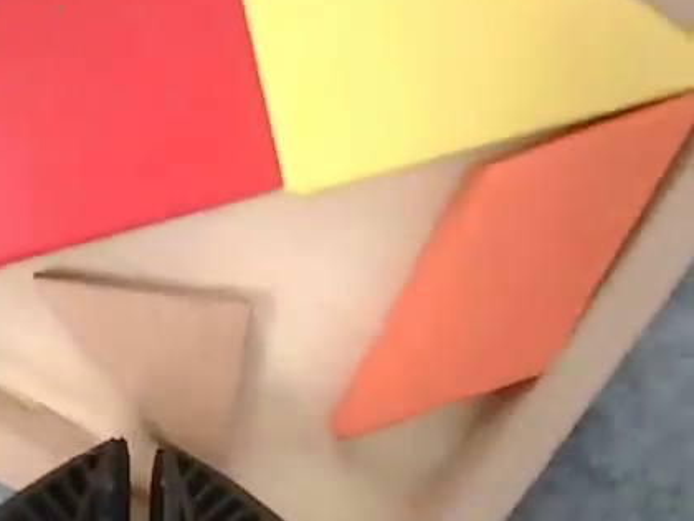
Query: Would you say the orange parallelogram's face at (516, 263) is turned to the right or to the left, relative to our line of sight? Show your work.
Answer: Normal (right, down, forward): [0.26, 0.13, -0.96]
Result: right
